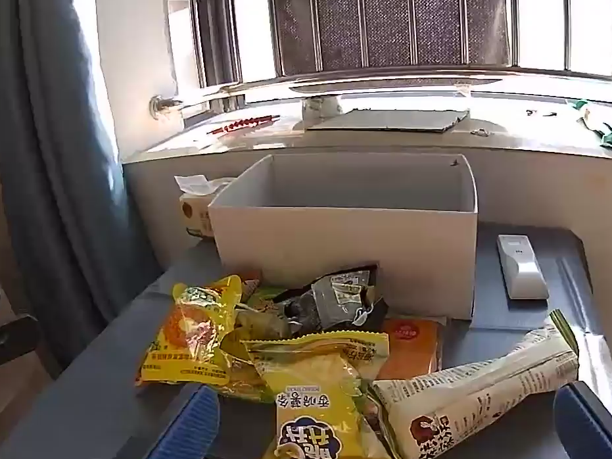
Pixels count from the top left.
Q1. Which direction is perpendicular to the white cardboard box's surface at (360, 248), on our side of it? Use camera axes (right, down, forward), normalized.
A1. x=-0.38, y=0.43, z=-0.82

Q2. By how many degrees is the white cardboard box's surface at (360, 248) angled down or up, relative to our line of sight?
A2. Down by 29 deg.

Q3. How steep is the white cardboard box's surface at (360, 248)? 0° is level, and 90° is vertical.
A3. 90 deg.

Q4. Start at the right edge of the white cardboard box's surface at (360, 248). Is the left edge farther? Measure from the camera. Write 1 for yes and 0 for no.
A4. 1

